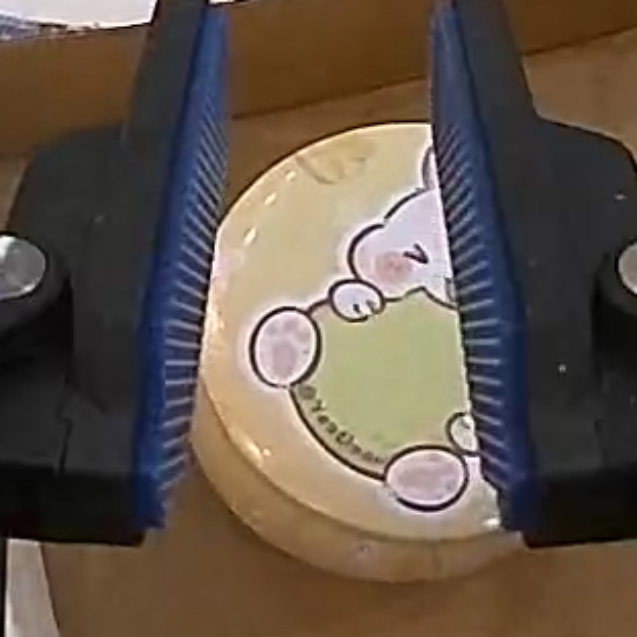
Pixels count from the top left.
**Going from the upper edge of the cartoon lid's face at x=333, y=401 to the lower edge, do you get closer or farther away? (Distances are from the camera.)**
closer

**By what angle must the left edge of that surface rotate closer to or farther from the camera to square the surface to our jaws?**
turn it 3° farther from the camera

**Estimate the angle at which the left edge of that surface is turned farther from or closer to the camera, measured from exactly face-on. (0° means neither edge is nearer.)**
5° closer

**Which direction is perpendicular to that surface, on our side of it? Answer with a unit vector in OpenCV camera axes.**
(0.07, -0.29, -0.95)

